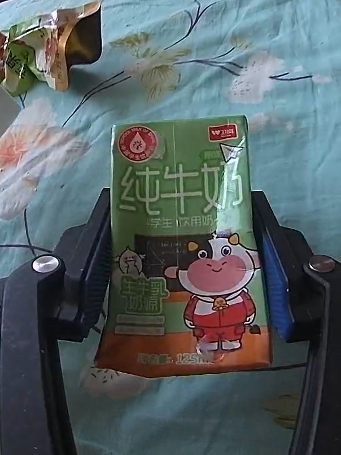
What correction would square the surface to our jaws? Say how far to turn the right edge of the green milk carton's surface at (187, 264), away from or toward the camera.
turn it 8 deg away from the camera
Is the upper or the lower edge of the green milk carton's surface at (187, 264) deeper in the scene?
upper
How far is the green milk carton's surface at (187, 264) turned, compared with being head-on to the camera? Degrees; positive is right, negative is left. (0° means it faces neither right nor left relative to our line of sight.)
-6
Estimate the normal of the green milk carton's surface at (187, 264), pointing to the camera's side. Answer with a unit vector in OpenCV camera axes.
x=-0.15, y=-0.29, z=-0.94
